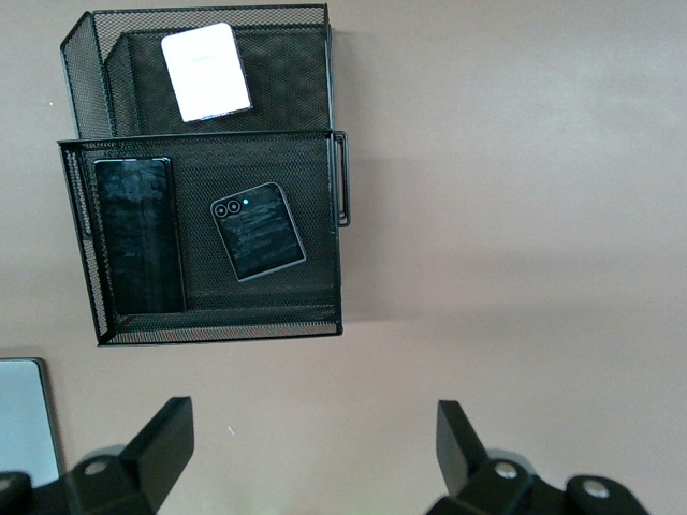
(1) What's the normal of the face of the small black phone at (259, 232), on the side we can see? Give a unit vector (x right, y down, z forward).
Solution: (0.03, 0.18, -0.98)
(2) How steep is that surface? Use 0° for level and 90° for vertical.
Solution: 2°.
